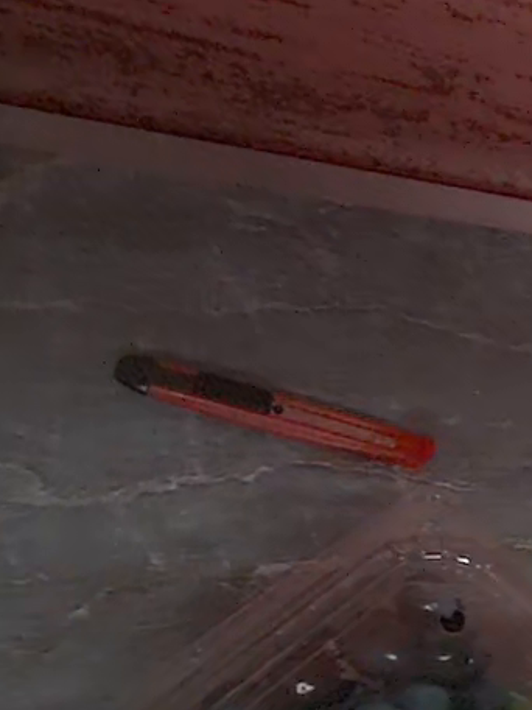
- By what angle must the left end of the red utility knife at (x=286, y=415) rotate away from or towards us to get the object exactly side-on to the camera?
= Turn it away from us by 2°
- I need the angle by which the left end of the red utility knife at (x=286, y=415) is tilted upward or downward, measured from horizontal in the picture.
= Up by 15°
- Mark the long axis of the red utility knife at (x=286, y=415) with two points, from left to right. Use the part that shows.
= (x=115, y=368) and (x=433, y=455)
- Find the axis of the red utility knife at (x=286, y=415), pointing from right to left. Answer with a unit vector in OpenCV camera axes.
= [-0.96, -0.26, -0.01]
